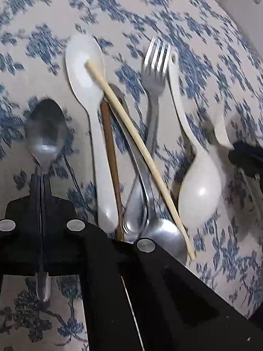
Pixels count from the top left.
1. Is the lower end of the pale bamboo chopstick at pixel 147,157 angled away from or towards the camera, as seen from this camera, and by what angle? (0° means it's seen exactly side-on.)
away from the camera by 10°
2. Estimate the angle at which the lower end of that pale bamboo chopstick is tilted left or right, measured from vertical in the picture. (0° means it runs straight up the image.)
right by 28°
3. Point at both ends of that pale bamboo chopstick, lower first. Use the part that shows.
193,260 and 87,60
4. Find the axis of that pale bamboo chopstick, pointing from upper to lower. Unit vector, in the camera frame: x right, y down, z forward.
x=0.48, y=0.86, z=0.17
